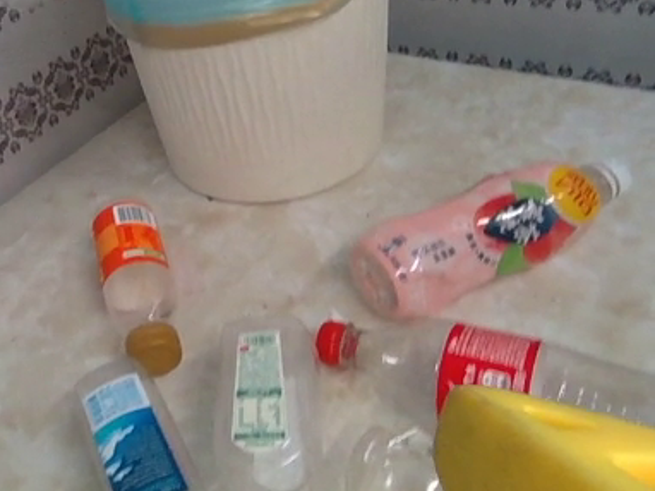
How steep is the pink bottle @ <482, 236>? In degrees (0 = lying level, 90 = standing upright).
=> 2 degrees
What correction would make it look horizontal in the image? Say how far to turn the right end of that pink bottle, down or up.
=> Turn it down by 27 degrees
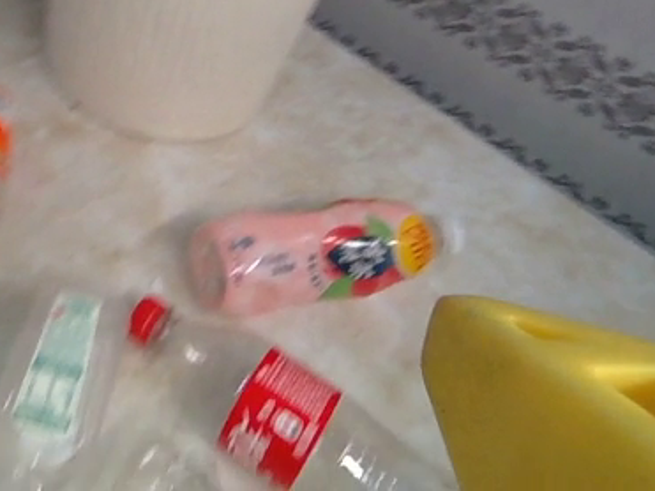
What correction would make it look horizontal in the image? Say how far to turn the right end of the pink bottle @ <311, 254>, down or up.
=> Turn it down by 11 degrees
